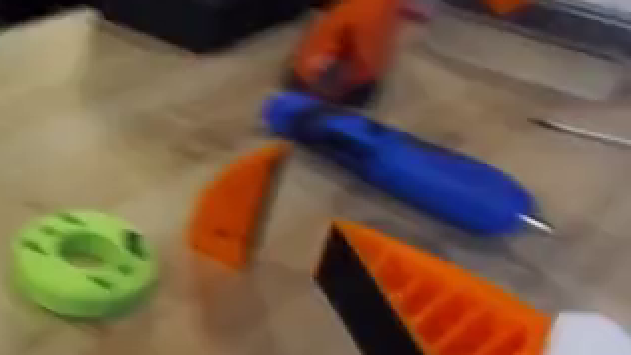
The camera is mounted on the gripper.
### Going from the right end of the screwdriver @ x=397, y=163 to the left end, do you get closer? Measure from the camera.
no

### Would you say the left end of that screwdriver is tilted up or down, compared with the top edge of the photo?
up

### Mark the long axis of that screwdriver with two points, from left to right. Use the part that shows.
x=266, y=103 and x=550, y=233

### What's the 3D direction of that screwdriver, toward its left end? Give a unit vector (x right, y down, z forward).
x=-0.78, y=-0.45, z=0.43

